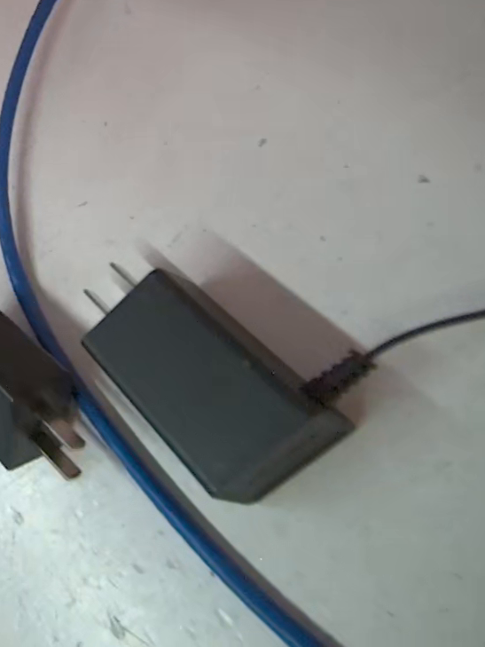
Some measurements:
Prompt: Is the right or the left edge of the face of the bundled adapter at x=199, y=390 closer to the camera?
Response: right

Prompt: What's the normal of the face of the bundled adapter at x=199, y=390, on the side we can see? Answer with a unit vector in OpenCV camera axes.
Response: [-0.34, -0.15, -0.93]

